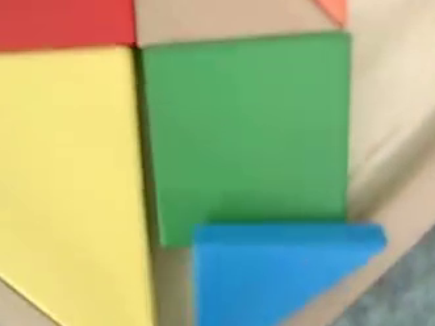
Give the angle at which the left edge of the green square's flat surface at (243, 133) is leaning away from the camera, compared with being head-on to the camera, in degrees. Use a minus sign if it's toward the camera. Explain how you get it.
Normal (right, down, forward): (-0.05, 0.19, -0.98)
Result: 1
